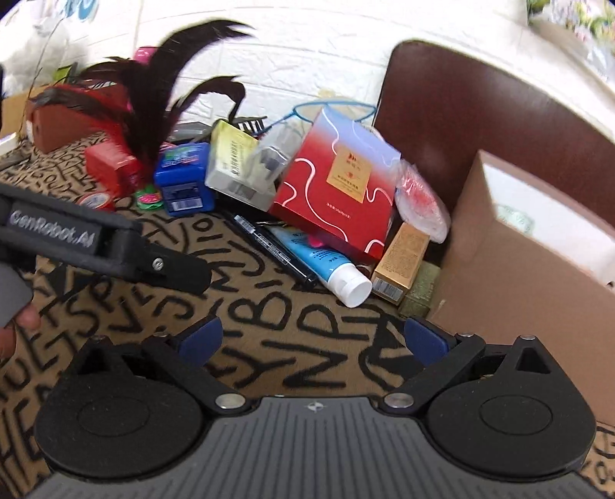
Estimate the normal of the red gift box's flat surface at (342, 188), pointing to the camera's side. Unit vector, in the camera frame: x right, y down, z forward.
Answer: [0.35, -0.27, -0.90]
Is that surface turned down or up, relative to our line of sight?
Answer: up
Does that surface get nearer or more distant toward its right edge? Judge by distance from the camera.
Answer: more distant
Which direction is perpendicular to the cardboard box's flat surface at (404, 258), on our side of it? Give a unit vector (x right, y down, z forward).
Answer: [0.15, -0.65, -0.75]
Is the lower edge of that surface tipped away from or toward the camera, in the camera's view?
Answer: toward
